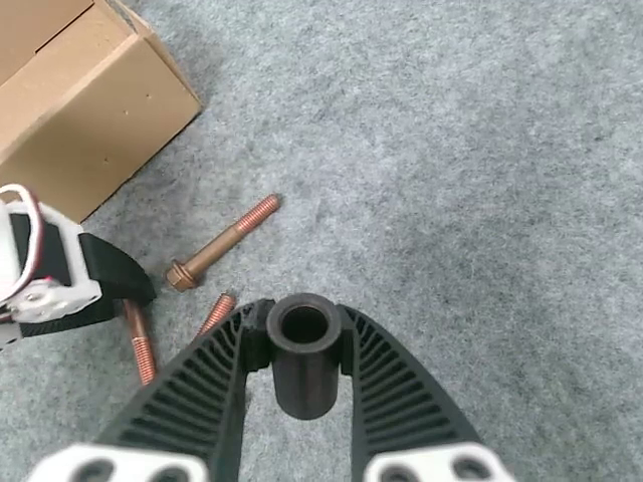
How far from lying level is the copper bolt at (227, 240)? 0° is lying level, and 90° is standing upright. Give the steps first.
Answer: Ends: right (278, 197); left (172, 285)
Axis, left to right (right, down, forward): x=0.75, y=-0.65, z=0.11
Up: x=-0.28, y=-0.36, z=-0.89
Result: 4°
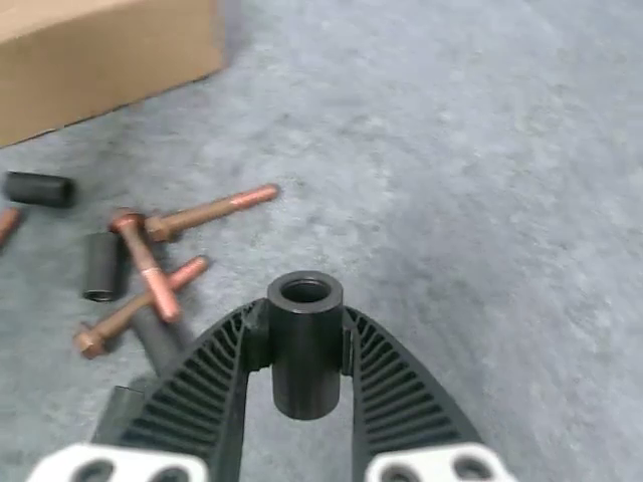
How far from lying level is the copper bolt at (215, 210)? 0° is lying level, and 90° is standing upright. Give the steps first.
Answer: Ends: right (278, 188); left (147, 233)
Axis, left to right (right, down, forward): x=0.90, y=-0.35, z=0.26
Up: x=0.01, y=-0.42, z=-0.91
Result: 5°
